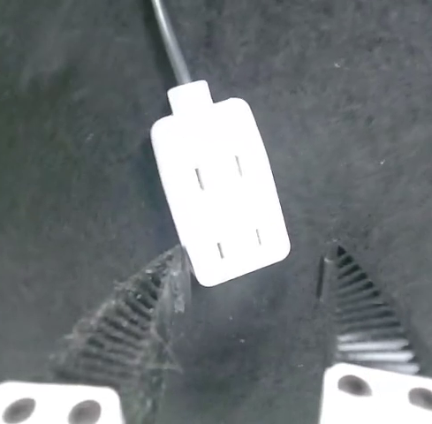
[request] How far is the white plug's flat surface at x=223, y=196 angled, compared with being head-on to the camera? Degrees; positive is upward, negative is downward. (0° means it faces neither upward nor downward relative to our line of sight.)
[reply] -7
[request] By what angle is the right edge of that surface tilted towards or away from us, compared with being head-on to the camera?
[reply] 7° away.
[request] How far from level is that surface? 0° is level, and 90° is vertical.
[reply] 7°.
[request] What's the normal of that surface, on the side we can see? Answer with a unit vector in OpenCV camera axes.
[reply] x=0.10, y=0.17, z=-0.98
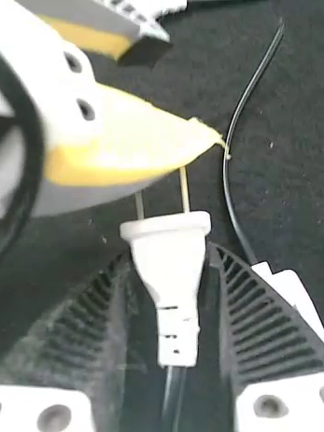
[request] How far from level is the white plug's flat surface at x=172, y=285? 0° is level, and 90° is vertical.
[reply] 13°.
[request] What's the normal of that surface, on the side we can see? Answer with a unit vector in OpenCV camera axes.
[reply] x=-0.12, y=-0.24, z=-0.96
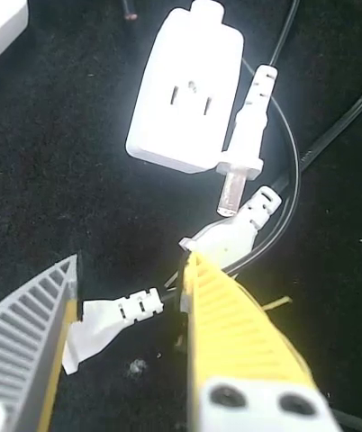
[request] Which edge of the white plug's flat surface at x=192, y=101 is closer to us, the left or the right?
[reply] Left.
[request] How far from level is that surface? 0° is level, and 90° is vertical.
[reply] 2°.
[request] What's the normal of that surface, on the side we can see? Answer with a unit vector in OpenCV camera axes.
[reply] x=0.23, y=-0.02, z=-0.97
